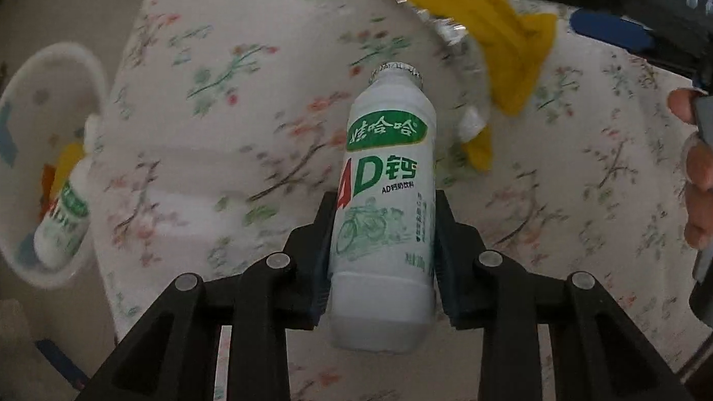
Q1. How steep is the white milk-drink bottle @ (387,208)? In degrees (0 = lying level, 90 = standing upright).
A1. 16°

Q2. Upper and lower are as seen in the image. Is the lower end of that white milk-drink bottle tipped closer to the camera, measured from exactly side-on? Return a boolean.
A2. true

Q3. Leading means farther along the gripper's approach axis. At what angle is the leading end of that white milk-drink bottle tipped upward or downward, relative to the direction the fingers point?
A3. 38° up

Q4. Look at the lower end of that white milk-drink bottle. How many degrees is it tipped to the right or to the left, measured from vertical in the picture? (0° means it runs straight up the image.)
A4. 3° left

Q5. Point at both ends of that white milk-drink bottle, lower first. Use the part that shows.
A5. (379,351) and (394,62)

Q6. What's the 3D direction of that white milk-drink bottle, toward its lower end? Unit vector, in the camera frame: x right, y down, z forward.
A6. [-0.10, 0.93, -0.37]

